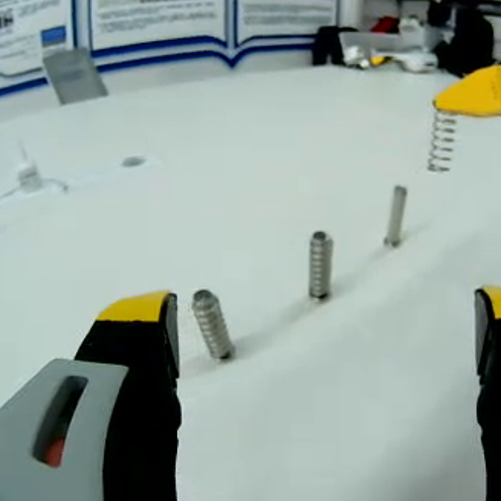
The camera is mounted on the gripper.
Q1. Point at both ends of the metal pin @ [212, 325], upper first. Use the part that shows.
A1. [202, 290] and [224, 359]

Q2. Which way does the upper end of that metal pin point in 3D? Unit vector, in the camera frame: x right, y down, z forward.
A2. (-0.08, -0.78, -0.62)

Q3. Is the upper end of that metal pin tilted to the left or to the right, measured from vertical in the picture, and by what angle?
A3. 18° left

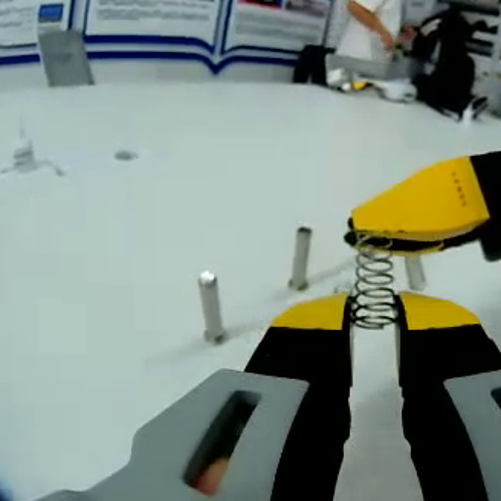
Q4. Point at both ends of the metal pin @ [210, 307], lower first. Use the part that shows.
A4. [215, 342] and [207, 271]

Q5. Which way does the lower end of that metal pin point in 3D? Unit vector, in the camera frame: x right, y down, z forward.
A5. (-0.05, 0.81, 0.58)

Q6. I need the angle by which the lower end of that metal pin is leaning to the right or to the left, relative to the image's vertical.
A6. 7° right

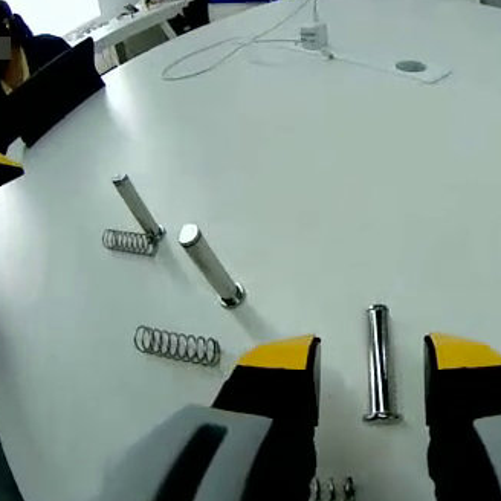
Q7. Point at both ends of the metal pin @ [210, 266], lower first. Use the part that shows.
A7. [239, 304] and [183, 226]

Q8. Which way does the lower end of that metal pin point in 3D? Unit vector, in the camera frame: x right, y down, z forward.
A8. (0.31, 0.58, 0.75)

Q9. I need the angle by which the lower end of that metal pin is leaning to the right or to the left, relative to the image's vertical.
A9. 36° right

